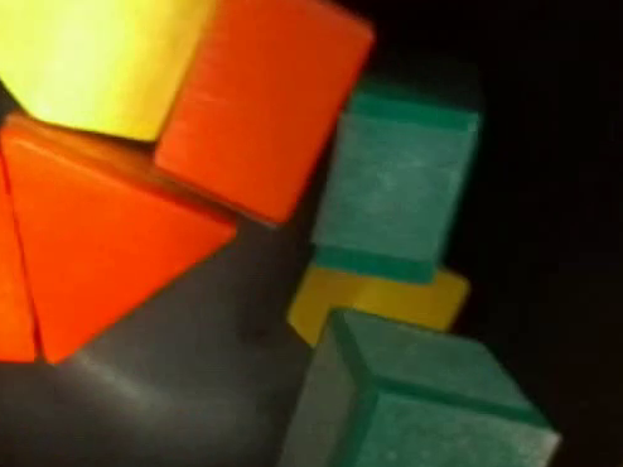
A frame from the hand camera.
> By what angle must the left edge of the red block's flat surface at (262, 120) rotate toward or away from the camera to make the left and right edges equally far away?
Turn it away from the camera by 1 deg
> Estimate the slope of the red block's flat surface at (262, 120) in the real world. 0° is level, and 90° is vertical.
2 deg
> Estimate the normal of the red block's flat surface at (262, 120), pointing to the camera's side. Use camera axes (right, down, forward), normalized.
(0.06, 0.24, -0.97)
